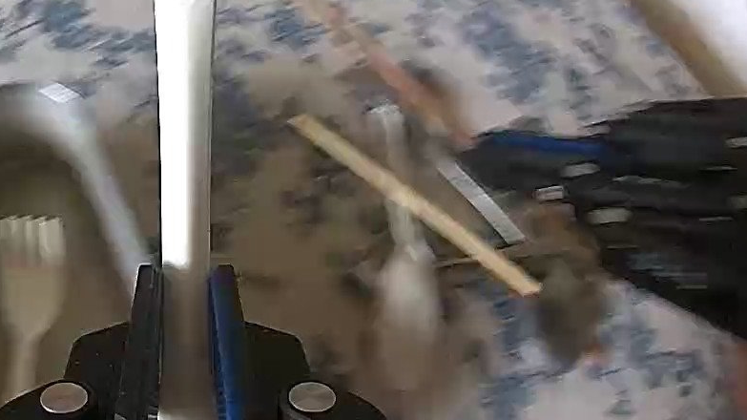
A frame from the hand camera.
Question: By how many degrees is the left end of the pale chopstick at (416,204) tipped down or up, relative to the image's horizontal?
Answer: Up by 36°

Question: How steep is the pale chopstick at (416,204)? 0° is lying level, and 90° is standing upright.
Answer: 2°

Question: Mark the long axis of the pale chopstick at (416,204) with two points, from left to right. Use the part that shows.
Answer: (292,116) and (537,294)

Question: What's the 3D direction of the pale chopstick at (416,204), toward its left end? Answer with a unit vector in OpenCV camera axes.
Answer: x=-0.81, y=-0.58, z=0.04

